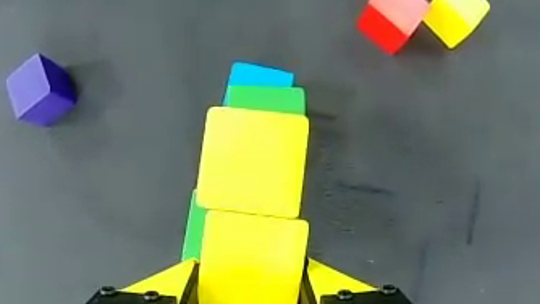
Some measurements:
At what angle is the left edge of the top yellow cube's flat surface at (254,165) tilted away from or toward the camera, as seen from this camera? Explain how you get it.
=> Normal (right, down, forward): x=0.00, y=-0.07, z=-1.00
Result: Away by 3 deg
